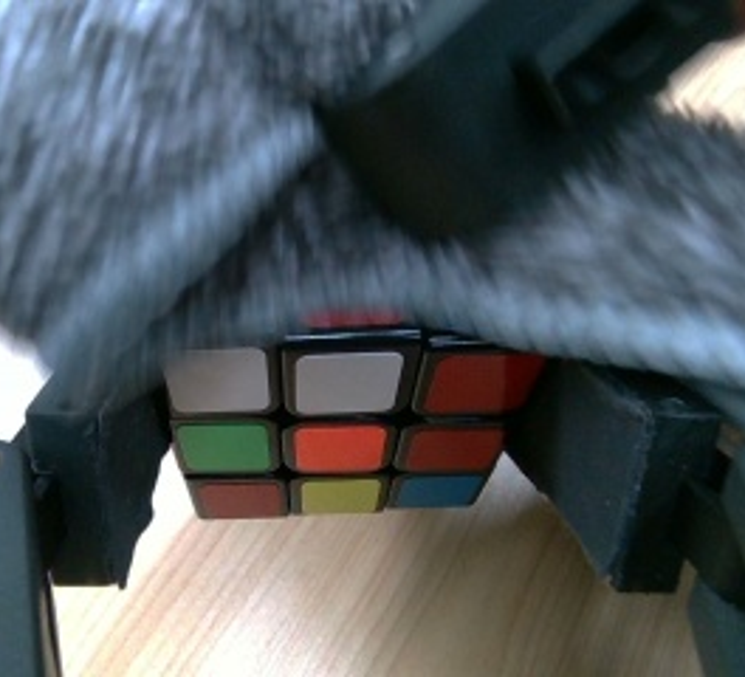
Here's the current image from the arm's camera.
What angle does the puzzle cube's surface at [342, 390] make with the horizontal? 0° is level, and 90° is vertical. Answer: 86°
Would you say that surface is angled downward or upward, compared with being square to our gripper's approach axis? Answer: down
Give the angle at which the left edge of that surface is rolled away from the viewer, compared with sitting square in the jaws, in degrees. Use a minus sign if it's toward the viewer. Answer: 0
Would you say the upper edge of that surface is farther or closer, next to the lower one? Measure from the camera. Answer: closer
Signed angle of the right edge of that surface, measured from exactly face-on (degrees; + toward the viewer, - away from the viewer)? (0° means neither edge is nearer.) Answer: -7
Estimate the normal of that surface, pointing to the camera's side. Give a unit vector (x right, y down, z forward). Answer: x=0.12, y=0.65, z=-0.75
